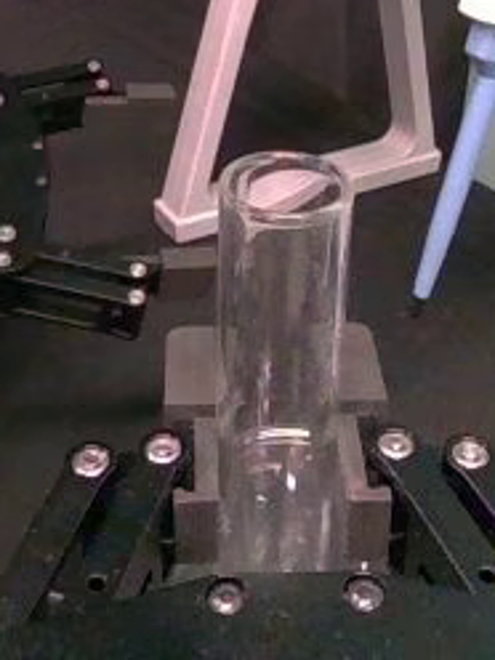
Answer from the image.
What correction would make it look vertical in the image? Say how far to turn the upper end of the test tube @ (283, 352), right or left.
Turn it left by 2 deg.
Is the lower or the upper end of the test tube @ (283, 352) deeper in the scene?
Lower.
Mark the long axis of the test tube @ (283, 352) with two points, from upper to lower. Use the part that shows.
(290, 153) and (276, 574)
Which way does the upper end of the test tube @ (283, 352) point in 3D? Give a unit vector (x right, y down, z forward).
[0.03, -0.88, -0.48]
